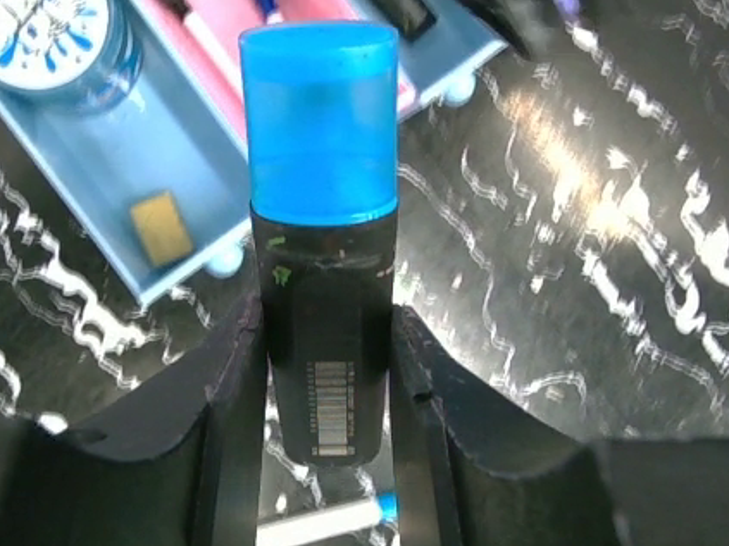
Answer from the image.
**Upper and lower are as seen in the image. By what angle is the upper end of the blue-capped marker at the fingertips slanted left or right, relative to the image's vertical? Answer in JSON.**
{"direction": "left", "degrees": 1}

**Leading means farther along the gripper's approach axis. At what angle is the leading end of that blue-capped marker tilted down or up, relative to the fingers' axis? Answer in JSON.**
{"direction": "up", "degrees": 73}

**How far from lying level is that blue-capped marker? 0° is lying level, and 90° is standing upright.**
33°

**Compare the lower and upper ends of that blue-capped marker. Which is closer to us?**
the upper end

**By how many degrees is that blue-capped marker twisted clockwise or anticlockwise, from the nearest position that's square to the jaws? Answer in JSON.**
{"direction": "anticlockwise", "degrees": 1}

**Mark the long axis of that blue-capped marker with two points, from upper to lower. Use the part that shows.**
<324, 22> and <329, 465>

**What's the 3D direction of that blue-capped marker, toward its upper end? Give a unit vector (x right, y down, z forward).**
(0.02, -0.80, -0.59)

